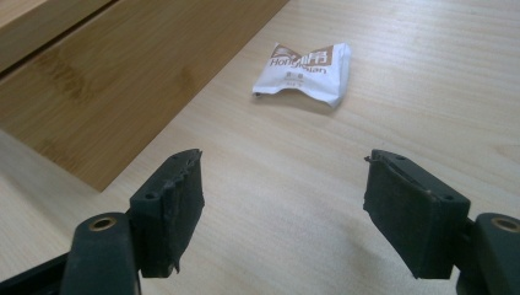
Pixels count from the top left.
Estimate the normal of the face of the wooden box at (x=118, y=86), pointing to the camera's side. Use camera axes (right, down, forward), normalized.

(0.82, 0.40, -0.41)

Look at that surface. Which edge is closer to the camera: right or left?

left

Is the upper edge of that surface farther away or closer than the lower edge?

closer

